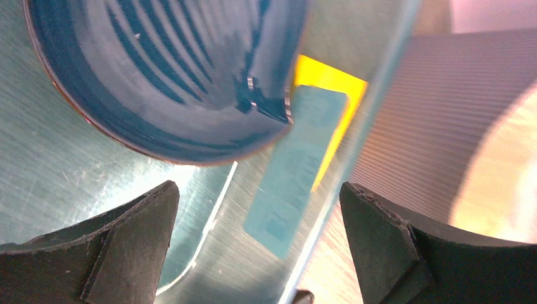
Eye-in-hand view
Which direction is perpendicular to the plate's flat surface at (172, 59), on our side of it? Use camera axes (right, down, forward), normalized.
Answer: [0.59, 0.28, -0.76]
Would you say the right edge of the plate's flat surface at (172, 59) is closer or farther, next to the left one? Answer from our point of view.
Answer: Farther.
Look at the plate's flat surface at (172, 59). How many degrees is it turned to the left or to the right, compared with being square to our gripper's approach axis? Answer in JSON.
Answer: {"direction": "right", "degrees": 40}
